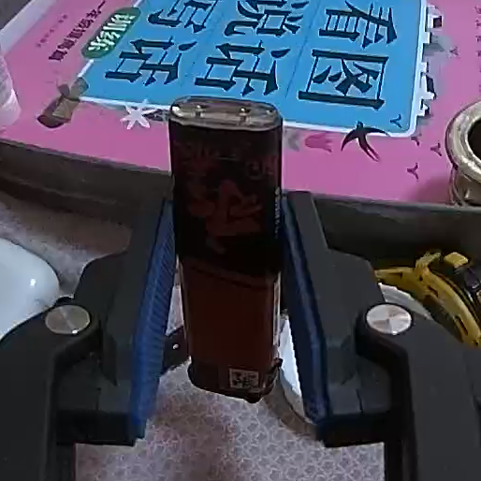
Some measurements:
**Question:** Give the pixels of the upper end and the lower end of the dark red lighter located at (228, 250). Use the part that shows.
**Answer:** (224, 96) and (233, 402)

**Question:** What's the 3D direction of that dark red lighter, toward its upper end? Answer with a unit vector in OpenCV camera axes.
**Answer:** x=-0.02, y=-0.88, z=-0.48

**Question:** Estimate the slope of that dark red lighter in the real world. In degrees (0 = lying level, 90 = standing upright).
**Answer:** 61 degrees

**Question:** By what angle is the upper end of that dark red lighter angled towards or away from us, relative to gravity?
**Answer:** 28 degrees away from us

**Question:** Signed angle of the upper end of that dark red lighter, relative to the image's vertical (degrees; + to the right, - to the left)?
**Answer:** -2

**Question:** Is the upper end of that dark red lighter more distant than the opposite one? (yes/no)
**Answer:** no

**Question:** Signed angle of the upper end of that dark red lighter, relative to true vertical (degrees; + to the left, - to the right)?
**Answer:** -11

